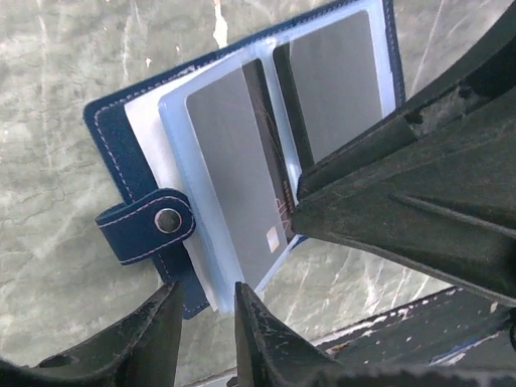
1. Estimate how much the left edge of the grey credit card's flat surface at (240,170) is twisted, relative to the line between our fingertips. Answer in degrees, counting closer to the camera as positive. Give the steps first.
Normal (right, down, forward): (0.80, 0.05, -0.60)
Line between the fingertips: (1.00, 0.00, 0.07)
Result: 49
